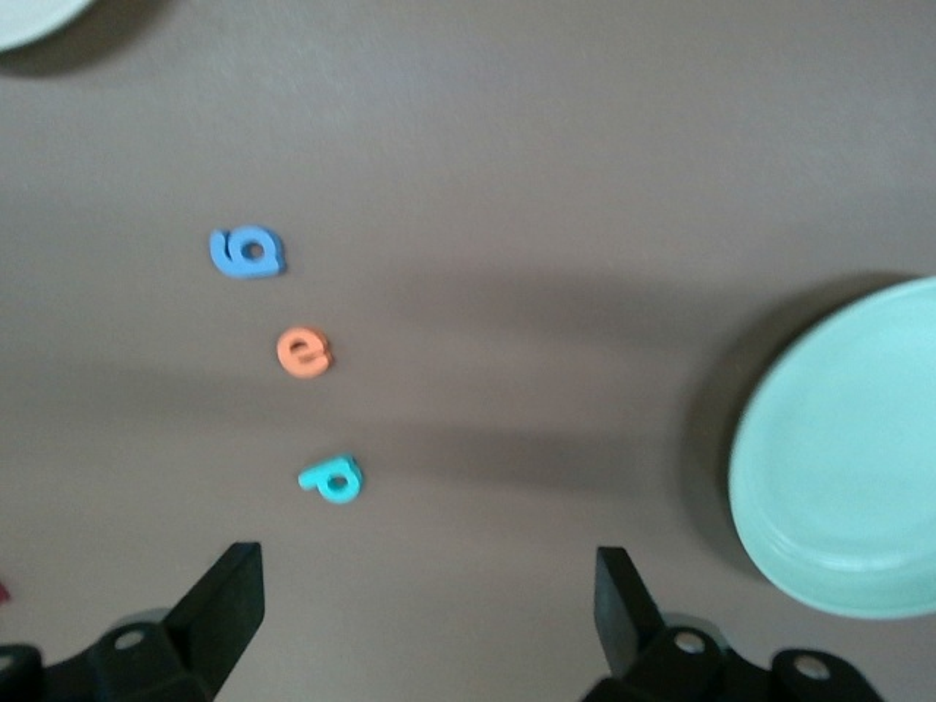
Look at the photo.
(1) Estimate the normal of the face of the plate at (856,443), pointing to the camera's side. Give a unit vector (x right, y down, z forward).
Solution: (0.03, 0.29, -0.96)
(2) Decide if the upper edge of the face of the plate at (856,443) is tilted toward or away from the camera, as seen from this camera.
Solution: toward the camera
